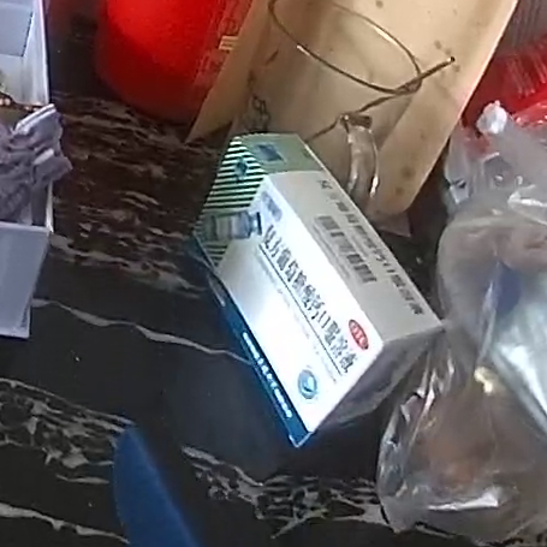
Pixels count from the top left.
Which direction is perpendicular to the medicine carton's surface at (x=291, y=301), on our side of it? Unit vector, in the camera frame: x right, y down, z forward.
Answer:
x=-0.75, y=0.11, z=-0.66
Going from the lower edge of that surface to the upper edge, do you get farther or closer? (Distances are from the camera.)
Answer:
closer
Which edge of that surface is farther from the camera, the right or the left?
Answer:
left
